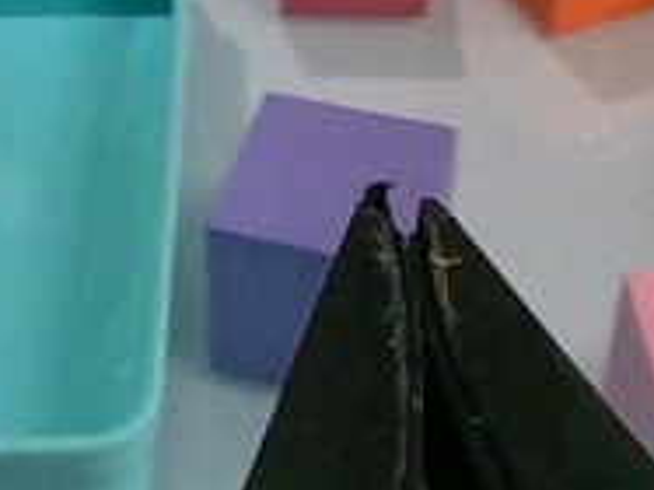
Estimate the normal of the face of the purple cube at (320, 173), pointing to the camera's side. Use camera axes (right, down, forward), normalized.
x=0.08, y=-0.71, z=-0.70

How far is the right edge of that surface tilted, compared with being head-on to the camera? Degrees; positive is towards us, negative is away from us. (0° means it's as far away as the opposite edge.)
-7

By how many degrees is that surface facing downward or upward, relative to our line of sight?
48 degrees up

